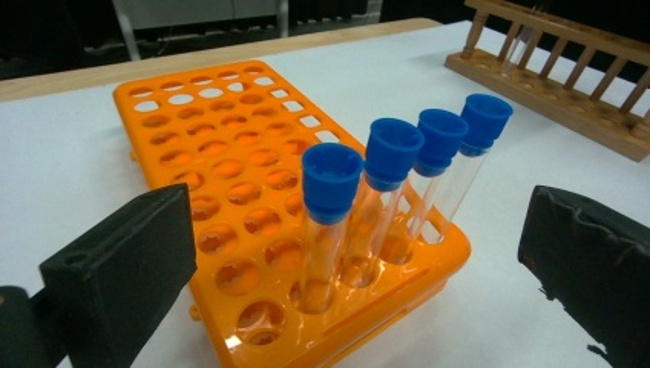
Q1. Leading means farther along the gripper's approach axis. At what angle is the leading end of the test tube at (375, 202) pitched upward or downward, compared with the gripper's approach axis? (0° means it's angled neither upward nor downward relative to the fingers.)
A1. Down by 65 deg

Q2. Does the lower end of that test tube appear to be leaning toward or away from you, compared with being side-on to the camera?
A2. Away

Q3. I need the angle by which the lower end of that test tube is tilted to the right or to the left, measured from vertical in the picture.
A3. Left by 17 deg

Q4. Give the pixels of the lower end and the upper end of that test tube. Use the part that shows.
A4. (349, 285) and (400, 120)

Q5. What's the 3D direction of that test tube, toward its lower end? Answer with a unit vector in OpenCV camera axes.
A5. [-0.11, 0.73, 0.67]

